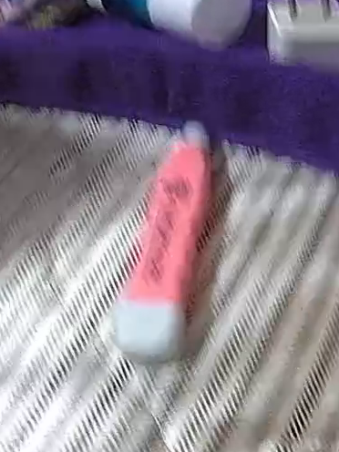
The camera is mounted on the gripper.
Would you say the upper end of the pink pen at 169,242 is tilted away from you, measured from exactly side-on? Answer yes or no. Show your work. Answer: Ends: upper 198,124; lower 143,360
Axis, lower to upper (right, down, forward): (0.17, -0.74, 0.65)
Result: Yes.
